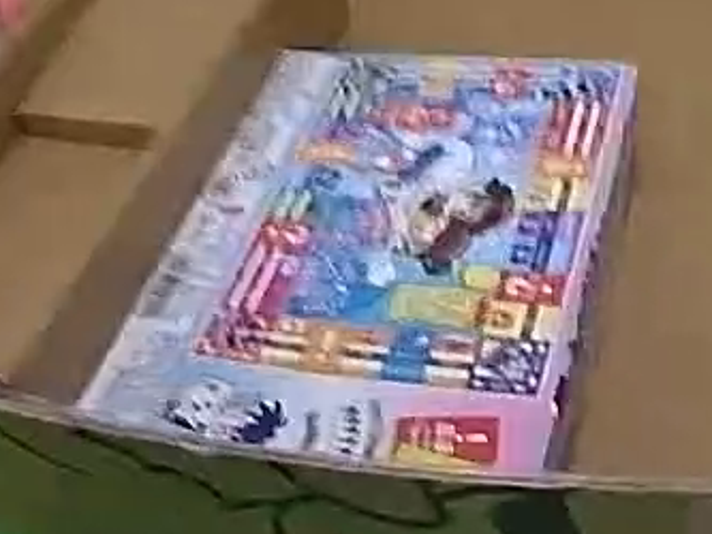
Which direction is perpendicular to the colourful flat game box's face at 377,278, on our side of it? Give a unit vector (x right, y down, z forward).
x=-0.15, y=-0.72, z=-0.68

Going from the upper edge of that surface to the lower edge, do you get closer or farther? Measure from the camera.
closer

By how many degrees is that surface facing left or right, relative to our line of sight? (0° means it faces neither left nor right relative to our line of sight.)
12° left

